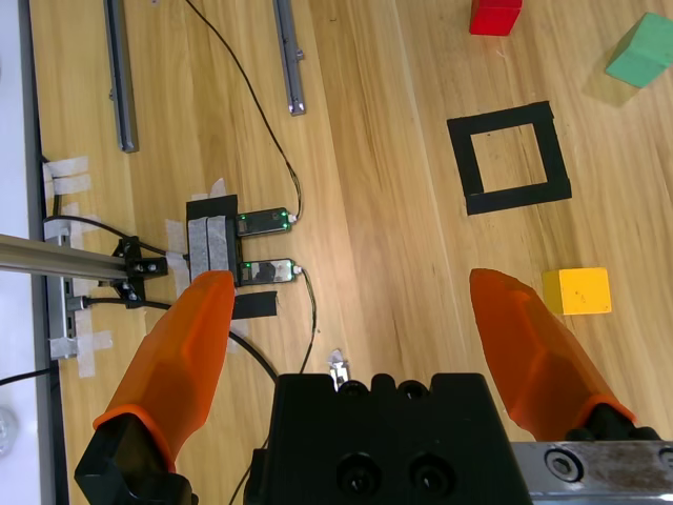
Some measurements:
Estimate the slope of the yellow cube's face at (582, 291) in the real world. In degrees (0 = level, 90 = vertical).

2°

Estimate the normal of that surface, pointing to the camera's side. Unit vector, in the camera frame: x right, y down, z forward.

[-0.12, -0.15, -0.98]

